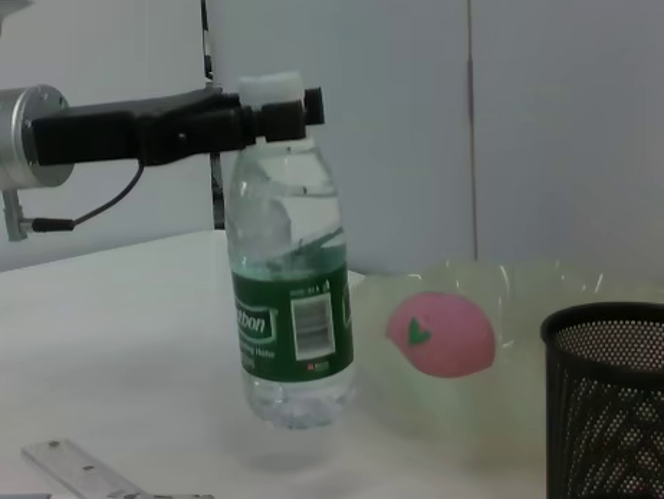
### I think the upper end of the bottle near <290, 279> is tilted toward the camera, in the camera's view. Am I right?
yes

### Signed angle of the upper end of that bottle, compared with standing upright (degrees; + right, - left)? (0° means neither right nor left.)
-3

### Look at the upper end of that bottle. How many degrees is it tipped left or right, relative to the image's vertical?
left by 6°

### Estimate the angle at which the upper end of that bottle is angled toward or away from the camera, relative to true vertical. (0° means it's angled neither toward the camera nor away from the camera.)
away by 4°

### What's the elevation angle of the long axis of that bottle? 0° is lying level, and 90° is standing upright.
85°

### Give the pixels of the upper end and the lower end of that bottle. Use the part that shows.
<276, 138> and <305, 428>

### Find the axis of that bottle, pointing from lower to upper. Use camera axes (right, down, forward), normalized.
x=-0.09, y=-0.98, z=-0.19

